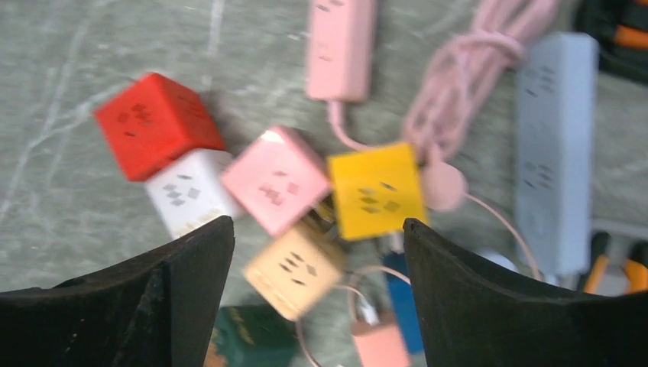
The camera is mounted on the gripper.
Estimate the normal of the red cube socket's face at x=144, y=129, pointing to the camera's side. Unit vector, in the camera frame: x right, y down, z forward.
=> [-0.17, 0.03, -0.98]
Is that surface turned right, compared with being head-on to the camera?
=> No
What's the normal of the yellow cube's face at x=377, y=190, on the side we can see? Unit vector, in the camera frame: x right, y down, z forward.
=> [-0.12, -0.01, -0.99]
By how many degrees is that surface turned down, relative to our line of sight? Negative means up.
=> 1
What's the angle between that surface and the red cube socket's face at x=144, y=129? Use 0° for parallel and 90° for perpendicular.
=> 4°
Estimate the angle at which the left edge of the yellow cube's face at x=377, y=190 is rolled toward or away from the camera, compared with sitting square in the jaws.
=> Away by 5°
